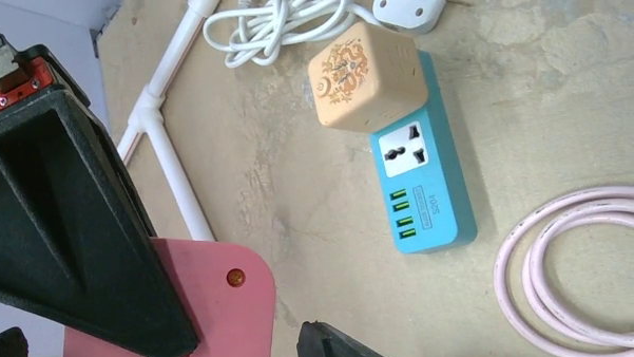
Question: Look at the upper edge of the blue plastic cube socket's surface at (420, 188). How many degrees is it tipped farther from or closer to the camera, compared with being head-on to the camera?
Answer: Farther from the camera by 5°.

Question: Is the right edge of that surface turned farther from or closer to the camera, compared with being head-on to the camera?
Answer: Closer to the camera.

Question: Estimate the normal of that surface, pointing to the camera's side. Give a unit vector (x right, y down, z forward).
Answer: [-0.62, -0.09, -0.78]

